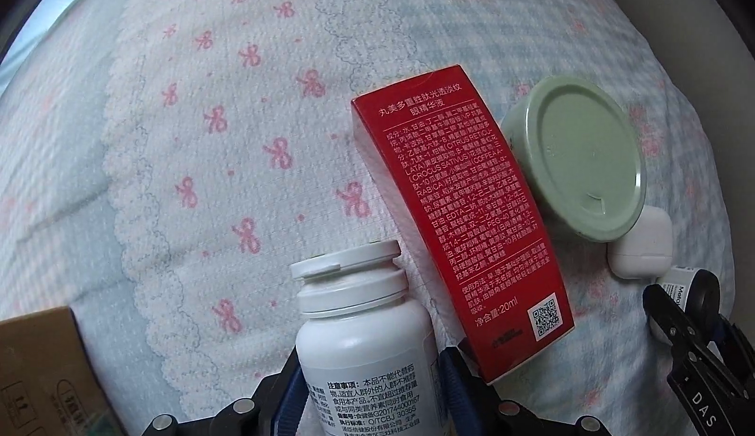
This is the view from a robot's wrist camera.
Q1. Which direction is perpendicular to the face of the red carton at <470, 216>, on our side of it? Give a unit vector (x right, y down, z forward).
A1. x=0.04, y=-0.09, z=-0.99

